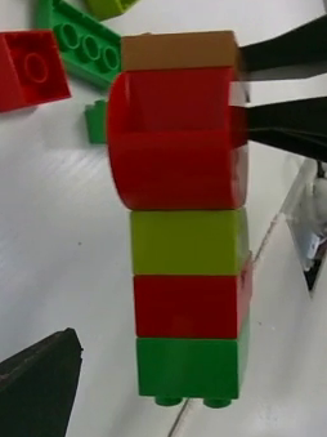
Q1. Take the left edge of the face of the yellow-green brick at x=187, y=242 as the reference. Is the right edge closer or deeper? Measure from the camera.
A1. Closer.

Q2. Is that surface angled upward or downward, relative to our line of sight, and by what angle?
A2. Downward by 7 degrees.

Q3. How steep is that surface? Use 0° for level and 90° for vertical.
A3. 69 degrees.

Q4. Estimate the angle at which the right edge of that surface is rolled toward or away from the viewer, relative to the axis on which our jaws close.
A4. Toward the viewer by 7 degrees.

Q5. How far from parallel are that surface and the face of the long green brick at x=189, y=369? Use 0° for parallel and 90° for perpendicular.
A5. 2 degrees.

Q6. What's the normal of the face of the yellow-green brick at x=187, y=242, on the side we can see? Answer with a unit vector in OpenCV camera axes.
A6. x=-0.24, y=0.08, z=-0.97

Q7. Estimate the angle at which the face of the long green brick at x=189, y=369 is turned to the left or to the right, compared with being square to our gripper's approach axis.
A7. To the left by 10 degrees.

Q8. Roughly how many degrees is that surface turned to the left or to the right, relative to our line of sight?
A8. To the left by 13 degrees.

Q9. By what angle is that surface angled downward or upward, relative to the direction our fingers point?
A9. Upward by 37 degrees.

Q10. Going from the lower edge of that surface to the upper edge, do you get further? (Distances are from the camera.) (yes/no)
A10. No.

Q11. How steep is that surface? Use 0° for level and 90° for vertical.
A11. 70 degrees.

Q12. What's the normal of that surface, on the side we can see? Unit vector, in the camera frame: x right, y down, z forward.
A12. x=-0.26, y=0.10, z=-0.96

